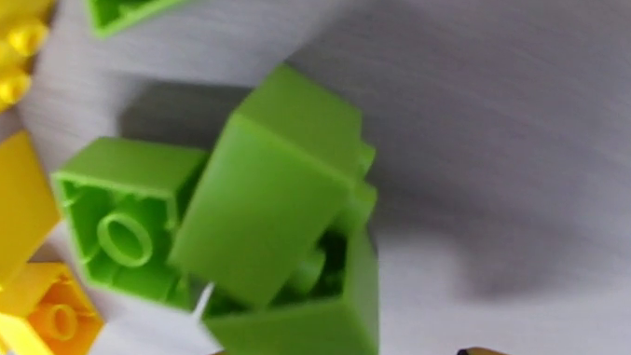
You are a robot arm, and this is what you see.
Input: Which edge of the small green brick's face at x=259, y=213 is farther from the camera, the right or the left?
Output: left
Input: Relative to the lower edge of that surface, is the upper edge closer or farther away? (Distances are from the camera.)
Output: closer
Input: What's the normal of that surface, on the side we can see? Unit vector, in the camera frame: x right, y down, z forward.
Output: x=-0.14, y=0.45, z=-0.88
